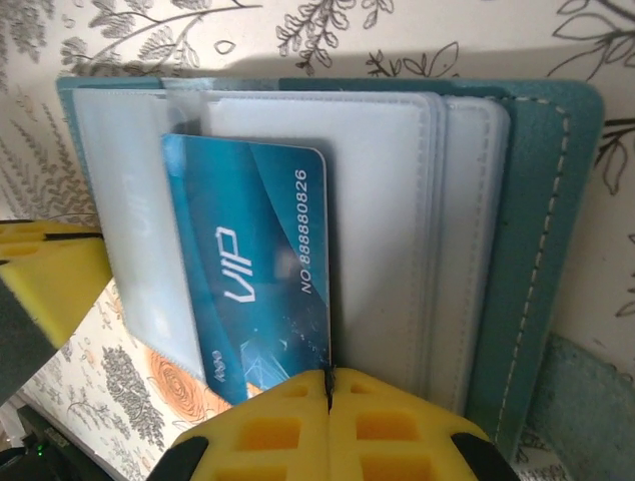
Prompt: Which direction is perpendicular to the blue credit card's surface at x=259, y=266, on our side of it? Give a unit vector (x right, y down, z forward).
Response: [-0.61, 0.31, -0.73]

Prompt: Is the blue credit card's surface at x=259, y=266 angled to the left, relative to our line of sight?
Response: yep

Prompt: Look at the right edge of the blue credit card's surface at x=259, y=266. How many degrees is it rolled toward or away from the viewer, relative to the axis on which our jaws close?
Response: toward the viewer by 37°

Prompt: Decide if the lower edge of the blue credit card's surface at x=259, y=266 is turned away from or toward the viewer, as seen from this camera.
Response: away from the viewer

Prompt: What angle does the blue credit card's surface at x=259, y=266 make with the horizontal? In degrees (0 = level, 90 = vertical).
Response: 1°

